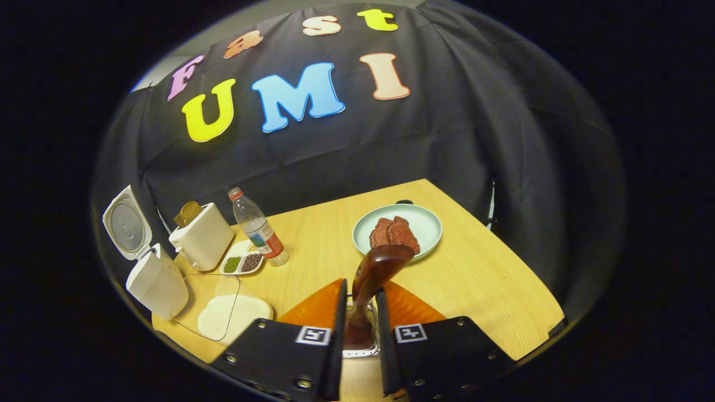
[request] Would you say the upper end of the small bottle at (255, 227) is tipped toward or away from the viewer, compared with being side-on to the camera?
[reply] toward the viewer
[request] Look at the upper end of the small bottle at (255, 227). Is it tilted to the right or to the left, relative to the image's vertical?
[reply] to the left
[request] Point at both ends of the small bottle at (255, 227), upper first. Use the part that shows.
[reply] (233, 188) and (282, 263)
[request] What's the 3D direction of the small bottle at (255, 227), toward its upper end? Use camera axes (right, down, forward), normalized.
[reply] [-0.28, -0.87, -0.40]
